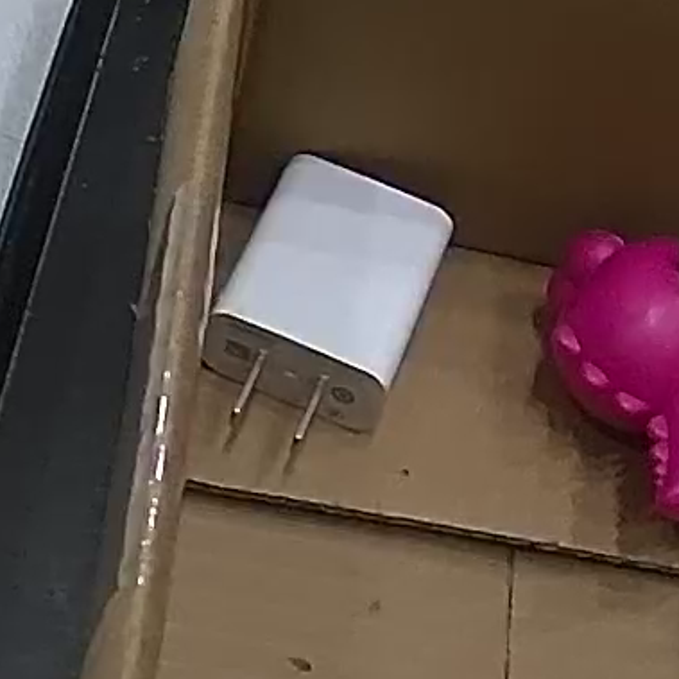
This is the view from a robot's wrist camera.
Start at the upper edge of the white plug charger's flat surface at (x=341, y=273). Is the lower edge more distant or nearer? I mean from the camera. nearer
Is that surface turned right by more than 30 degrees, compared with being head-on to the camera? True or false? false
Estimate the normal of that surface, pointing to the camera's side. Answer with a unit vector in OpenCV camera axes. (0.29, -0.49, -0.82)
